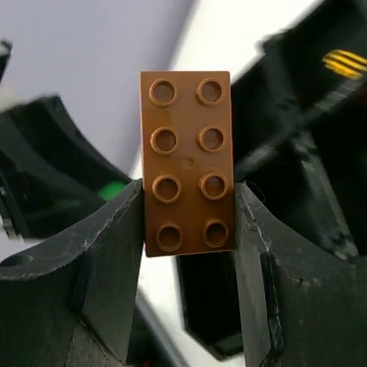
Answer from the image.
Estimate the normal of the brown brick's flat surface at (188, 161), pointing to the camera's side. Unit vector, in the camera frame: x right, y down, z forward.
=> x=0.08, y=0.08, z=-0.99
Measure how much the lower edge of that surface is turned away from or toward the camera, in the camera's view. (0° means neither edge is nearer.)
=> Away by 1 degree
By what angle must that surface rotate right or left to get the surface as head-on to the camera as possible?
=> Turn it left by 5 degrees
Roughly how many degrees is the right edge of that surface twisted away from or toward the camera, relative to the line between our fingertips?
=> Away by 8 degrees
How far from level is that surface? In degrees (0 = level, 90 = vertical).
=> 61 degrees
